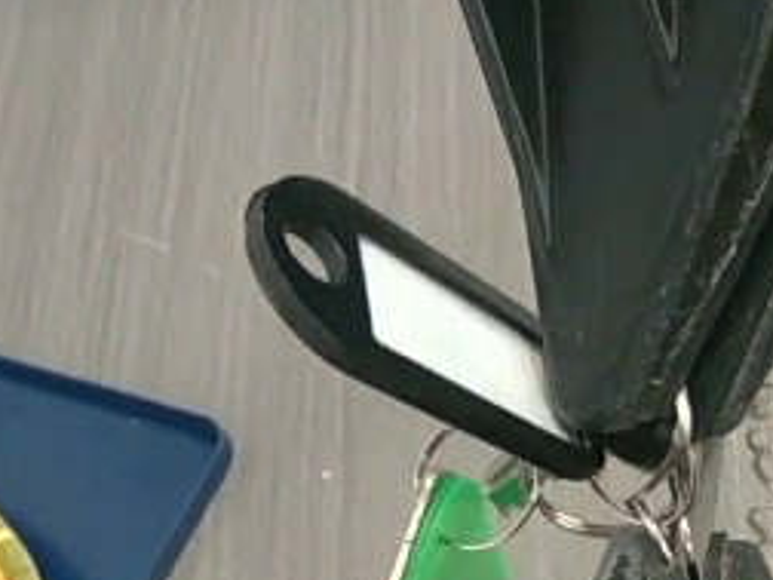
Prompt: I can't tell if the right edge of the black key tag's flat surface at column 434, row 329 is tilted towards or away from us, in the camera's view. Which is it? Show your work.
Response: Normal (right, down, forward): x=0.73, y=-0.35, z=-0.59
Result: Away.

